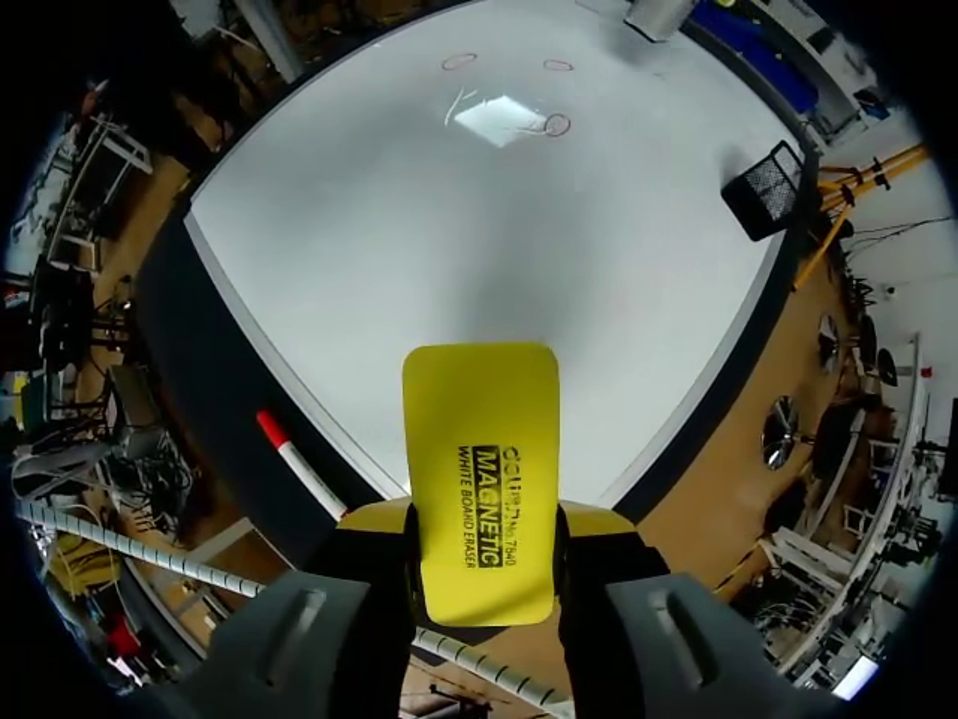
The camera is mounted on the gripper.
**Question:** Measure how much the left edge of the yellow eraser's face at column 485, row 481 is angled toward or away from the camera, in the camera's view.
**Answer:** 1° toward the camera

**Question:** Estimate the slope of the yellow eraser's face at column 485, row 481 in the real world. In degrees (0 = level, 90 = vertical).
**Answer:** 7°

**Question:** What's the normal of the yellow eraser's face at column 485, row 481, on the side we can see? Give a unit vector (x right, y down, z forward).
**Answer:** (0.00, -0.14, -0.99)

